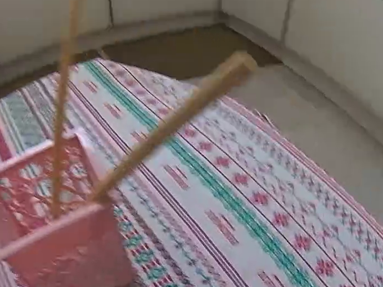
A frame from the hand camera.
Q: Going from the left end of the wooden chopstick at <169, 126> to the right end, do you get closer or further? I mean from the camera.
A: closer
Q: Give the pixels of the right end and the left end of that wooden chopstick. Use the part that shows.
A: <253, 60> and <91, 201>
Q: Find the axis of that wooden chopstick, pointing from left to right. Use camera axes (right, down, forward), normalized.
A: [0.60, -0.46, -0.65]
